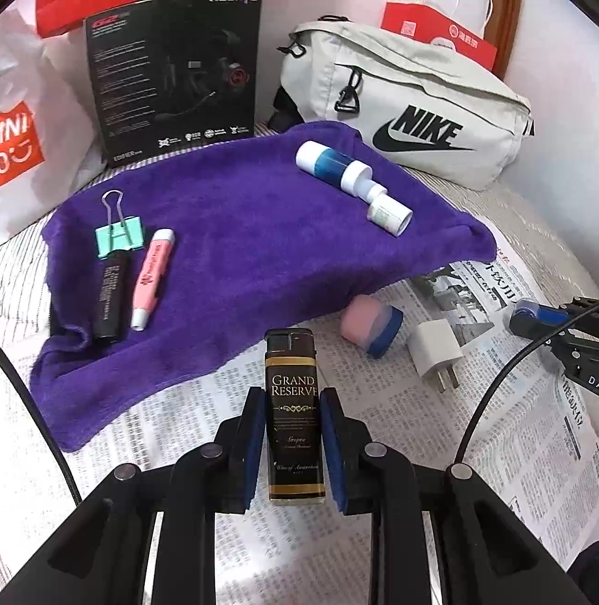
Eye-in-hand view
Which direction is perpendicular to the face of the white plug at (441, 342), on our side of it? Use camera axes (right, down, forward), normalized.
[0.10, -0.58, -0.81]

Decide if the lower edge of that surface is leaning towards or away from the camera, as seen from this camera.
towards

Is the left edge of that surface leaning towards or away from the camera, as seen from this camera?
towards

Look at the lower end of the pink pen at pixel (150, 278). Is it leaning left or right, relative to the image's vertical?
left

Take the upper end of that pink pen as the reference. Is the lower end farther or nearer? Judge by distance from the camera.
nearer

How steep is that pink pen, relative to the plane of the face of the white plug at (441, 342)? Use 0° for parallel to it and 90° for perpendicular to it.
1 deg

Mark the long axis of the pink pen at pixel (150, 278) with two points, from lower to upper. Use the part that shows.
(136, 330) and (167, 228)

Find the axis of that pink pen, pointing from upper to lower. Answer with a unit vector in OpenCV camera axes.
[0.05, 0.83, -0.56]

